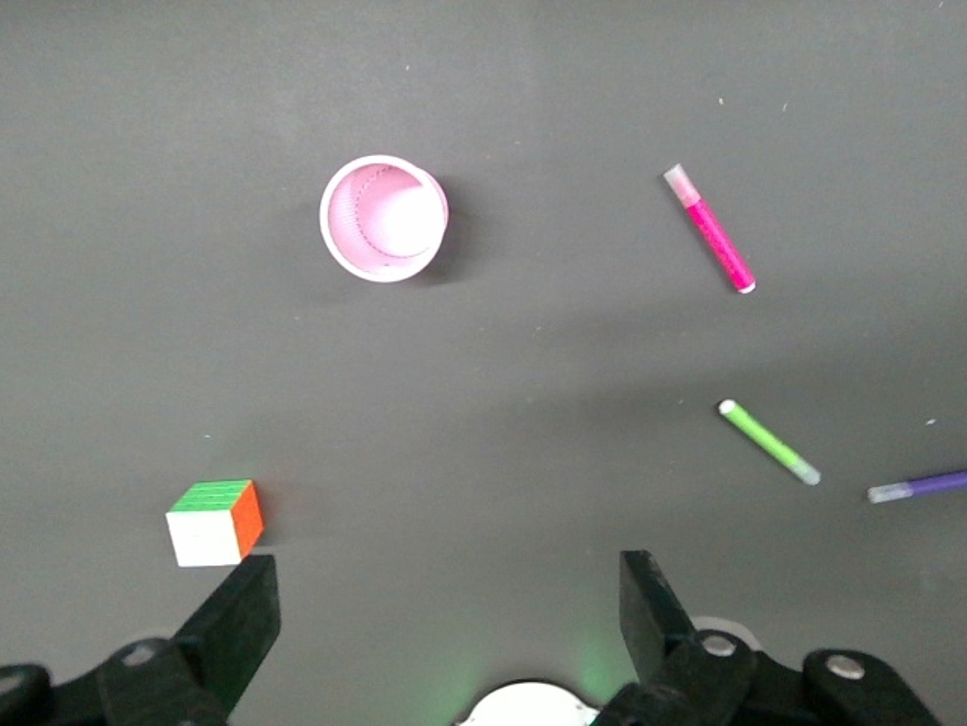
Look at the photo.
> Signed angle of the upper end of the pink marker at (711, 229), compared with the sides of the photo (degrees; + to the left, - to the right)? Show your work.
Ends: upper (671, 169); lower (751, 290)
Result: 33
